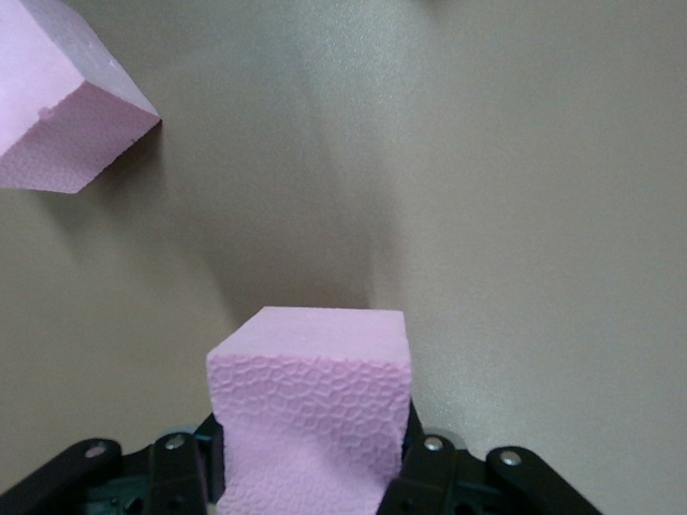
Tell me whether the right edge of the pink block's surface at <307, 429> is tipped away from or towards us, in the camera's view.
Towards
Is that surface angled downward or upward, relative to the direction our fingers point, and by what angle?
4 deg down
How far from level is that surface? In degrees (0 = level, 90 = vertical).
5 deg
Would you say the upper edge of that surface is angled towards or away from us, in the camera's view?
Towards
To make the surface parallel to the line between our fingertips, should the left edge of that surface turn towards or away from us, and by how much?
Turn it 6 deg towards us
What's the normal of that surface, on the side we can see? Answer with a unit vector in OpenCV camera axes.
(-0.11, 0.15, -0.98)
